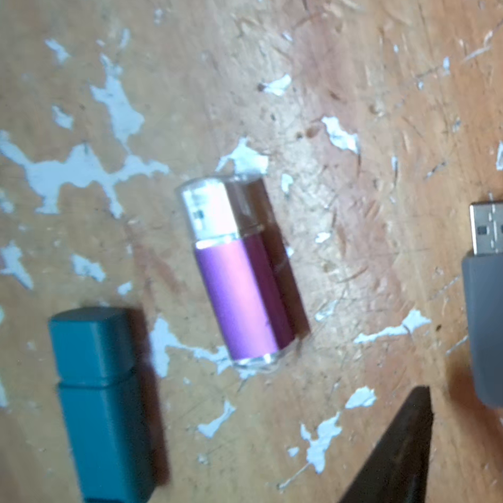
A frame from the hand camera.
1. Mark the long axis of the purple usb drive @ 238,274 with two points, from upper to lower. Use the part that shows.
206,177 and 270,368
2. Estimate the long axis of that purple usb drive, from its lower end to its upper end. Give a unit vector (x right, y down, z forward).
(-0.30, -0.95, -0.04)
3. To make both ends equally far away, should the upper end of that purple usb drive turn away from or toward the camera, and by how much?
turn it away from the camera by 5°
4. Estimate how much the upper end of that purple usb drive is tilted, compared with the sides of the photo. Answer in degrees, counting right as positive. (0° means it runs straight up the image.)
-19
